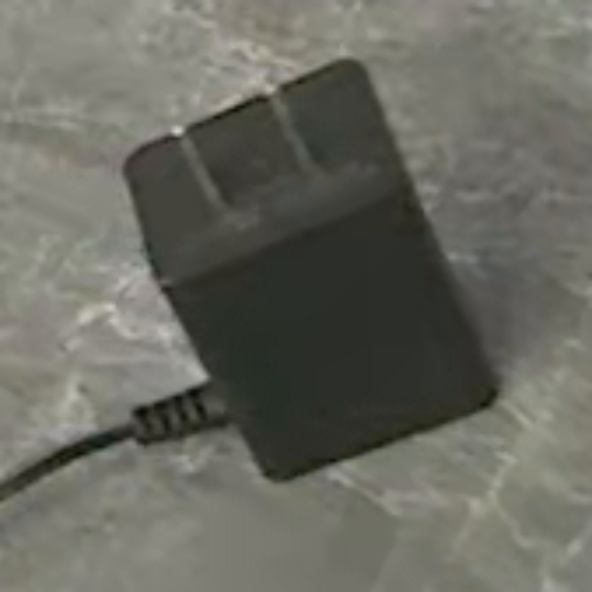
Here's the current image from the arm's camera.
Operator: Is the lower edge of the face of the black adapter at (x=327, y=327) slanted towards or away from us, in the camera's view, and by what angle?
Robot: 47° away from us
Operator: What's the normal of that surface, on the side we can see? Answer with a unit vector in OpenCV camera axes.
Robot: (0.23, 0.70, -0.68)
